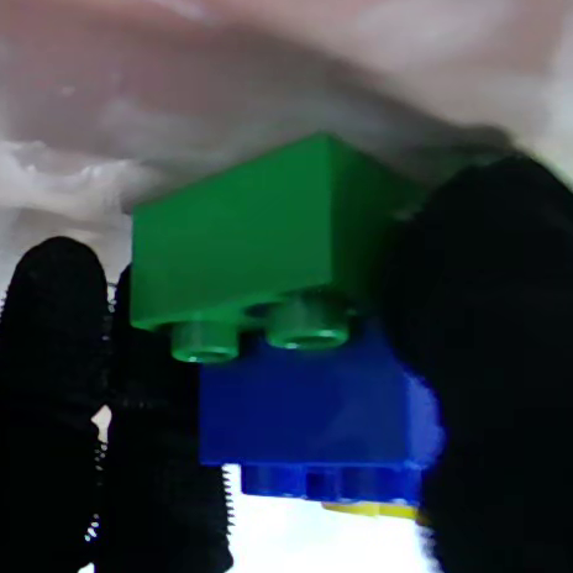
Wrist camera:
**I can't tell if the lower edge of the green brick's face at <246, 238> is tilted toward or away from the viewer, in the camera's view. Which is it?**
toward

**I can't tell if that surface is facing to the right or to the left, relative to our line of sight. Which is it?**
left

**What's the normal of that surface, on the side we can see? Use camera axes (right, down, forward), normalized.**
[-0.49, -0.18, -0.86]

